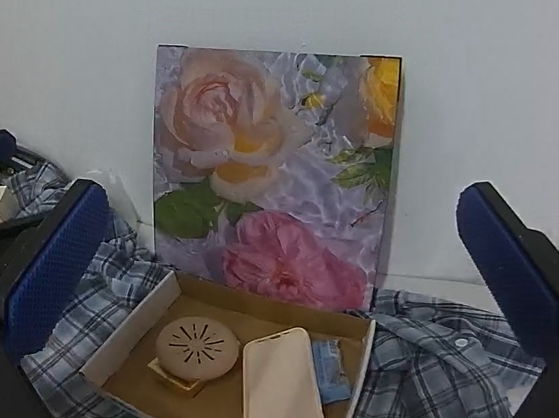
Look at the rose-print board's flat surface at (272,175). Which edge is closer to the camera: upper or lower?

the upper edge

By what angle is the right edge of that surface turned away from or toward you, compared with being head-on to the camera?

25 degrees toward me

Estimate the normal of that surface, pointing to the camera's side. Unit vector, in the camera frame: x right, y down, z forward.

x=-0.39, y=0.30, z=-0.87

